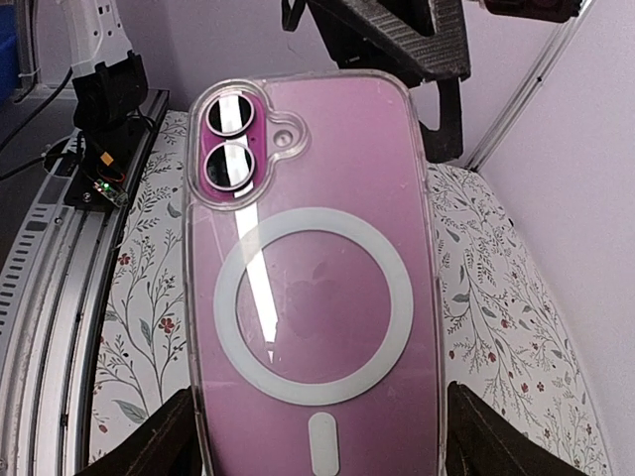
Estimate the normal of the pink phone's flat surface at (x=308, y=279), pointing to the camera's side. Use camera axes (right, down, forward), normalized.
x=0.00, y=-0.16, z=-0.99
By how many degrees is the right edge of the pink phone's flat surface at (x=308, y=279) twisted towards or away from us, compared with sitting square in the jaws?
Away by 1 deg.
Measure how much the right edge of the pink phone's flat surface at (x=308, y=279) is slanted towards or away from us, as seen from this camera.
Towards by 2 deg.
